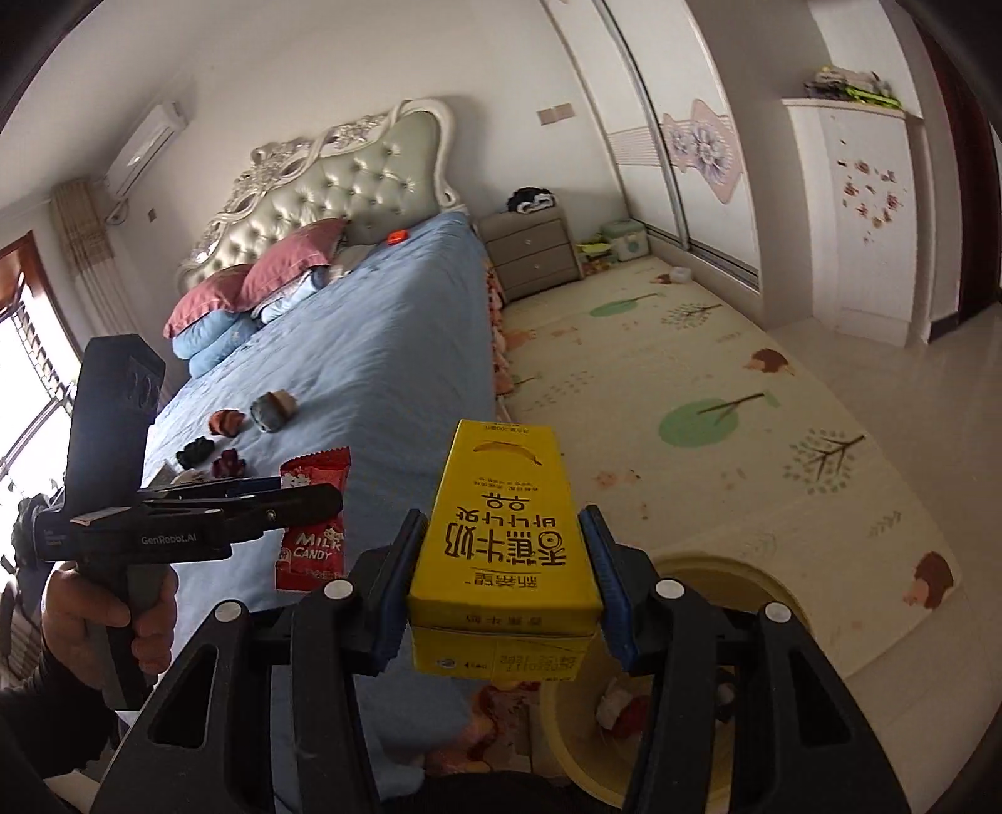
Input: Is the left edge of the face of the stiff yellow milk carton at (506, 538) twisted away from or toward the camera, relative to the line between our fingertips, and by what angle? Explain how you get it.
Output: Normal (right, down, forward): (0.07, -0.93, -0.37)
Line between the fingertips: (1.00, 0.00, 0.01)
Result: 4° toward
